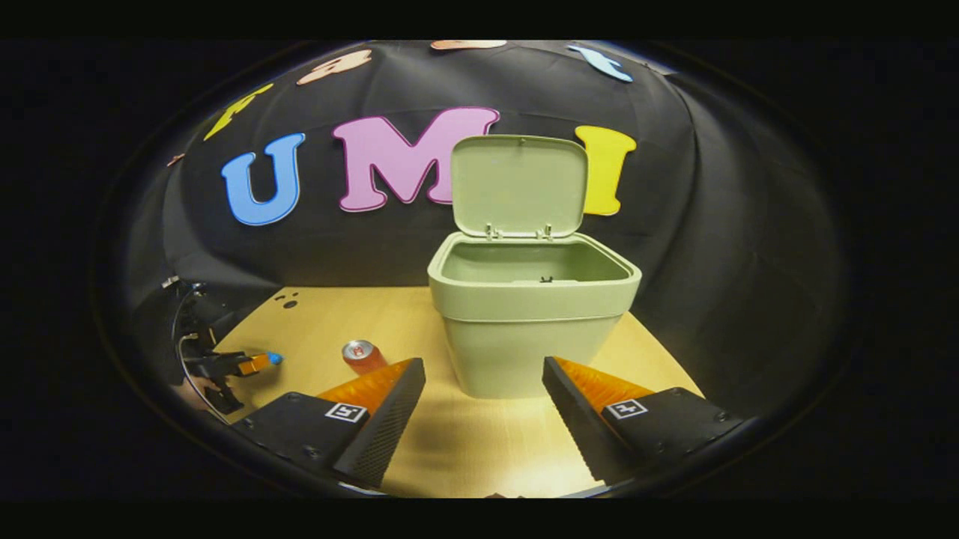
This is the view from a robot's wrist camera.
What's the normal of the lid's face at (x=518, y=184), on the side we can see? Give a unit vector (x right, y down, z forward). x=-0.01, y=0.49, z=-0.87
